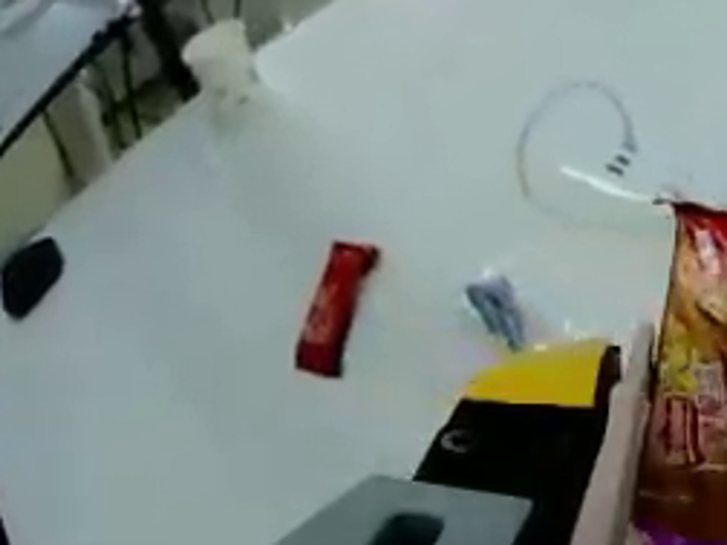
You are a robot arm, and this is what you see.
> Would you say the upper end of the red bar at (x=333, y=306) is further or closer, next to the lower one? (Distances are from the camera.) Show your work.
Ends: upper (x=357, y=237); lower (x=313, y=375)
Axis, lower to upper (right, down, forward): x=0.31, y=-0.82, z=0.48
Result: Further
